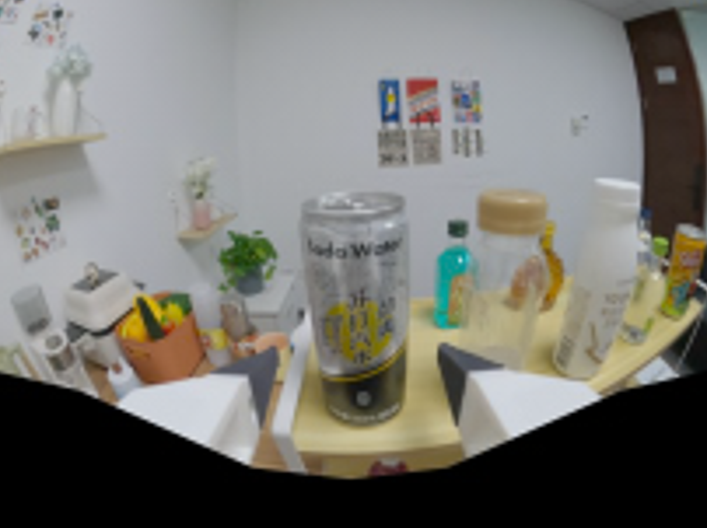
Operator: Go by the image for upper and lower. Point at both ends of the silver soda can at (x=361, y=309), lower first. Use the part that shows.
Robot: (x=366, y=425) and (x=356, y=192)
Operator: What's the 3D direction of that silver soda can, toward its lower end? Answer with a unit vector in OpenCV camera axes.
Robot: x=0.05, y=0.92, z=0.39
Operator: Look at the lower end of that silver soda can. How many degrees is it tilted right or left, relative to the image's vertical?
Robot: 2° right
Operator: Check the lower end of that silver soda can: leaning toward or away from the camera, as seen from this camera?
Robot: Away
